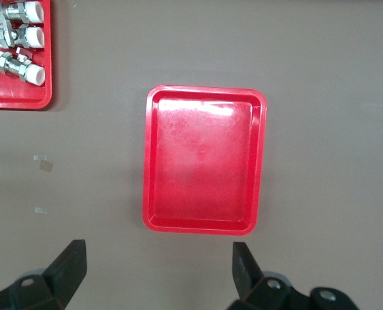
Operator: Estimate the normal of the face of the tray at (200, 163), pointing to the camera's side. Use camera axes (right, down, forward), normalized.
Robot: [0.04, 0.11, -0.99]
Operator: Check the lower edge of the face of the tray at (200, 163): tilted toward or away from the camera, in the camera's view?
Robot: Away from the camera.
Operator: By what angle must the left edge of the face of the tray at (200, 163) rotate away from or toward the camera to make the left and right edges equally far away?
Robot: Turn it away from the camera by 4°.
